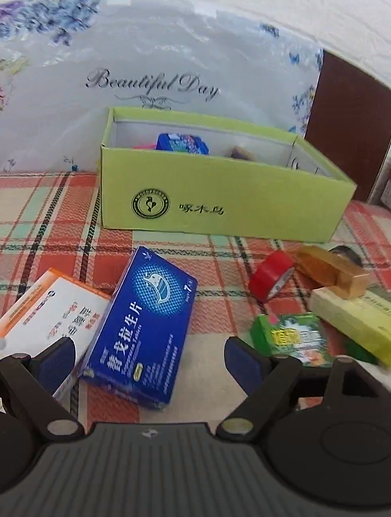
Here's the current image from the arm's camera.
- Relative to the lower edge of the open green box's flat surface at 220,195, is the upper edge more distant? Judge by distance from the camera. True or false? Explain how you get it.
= Normal (right, down, forward): x=0.16, y=0.70, z=-0.70
Result: False
